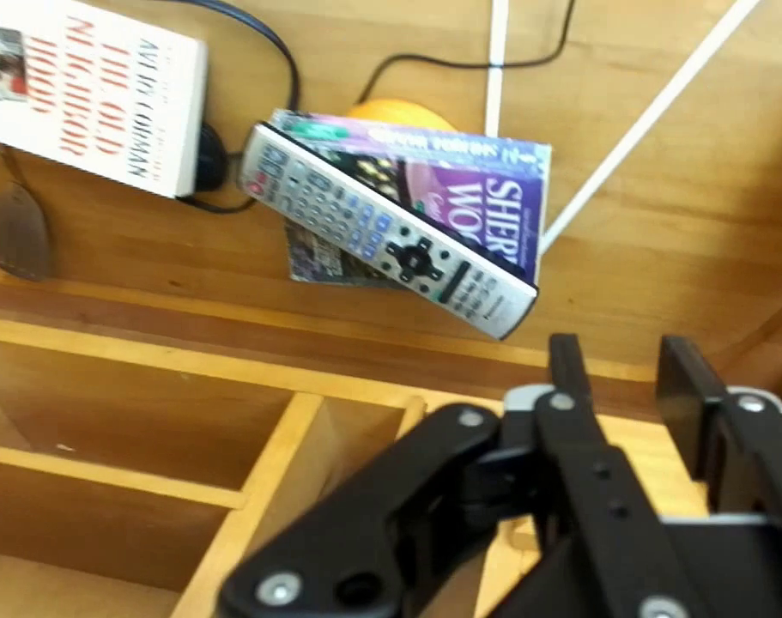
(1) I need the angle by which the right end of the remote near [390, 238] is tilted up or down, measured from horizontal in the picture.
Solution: down by 31°
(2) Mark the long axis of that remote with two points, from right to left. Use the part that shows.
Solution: [525, 317] and [241, 150]
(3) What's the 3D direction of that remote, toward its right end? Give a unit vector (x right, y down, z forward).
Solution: (0.87, 0.50, 0.02)
